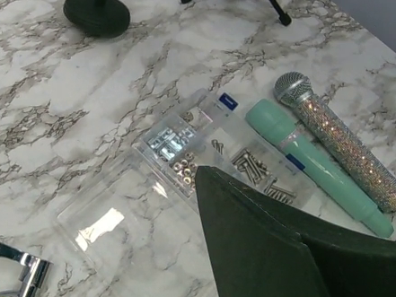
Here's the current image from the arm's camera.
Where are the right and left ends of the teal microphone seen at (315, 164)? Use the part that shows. (391, 234) and (253, 106)
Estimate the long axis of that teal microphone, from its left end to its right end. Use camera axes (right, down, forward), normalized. x=0.70, y=0.72, z=-0.03
